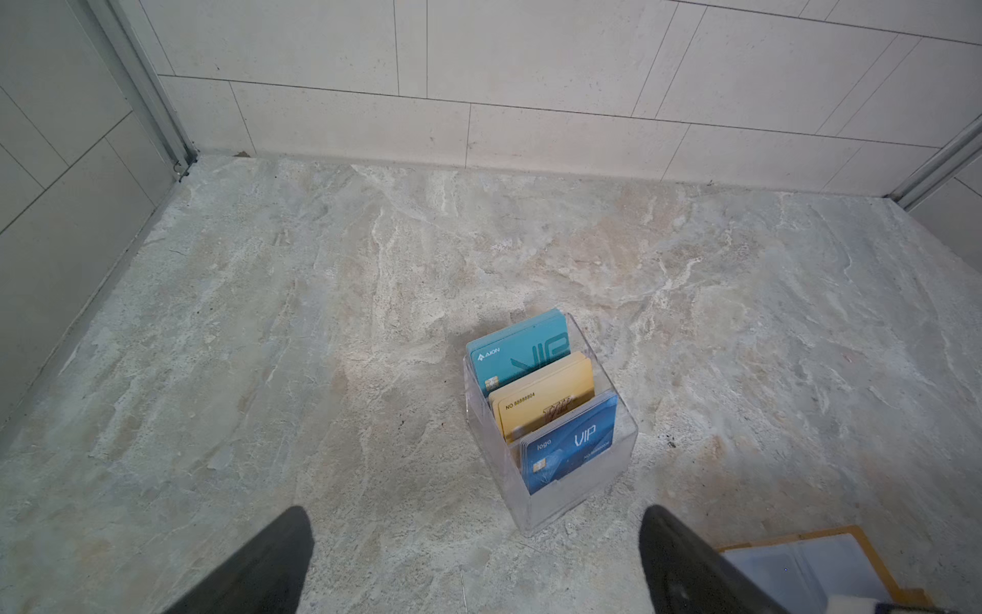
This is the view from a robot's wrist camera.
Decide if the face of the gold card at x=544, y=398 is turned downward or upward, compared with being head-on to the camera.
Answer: Downward.
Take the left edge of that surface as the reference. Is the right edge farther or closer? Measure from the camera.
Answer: Farther.
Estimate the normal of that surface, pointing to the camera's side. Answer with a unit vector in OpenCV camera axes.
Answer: [0.47, 0.15, -0.87]
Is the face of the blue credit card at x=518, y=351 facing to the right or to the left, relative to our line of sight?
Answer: To the right.
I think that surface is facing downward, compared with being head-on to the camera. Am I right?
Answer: Yes.
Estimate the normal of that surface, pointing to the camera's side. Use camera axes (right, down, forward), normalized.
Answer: [0.47, 0.11, -0.88]
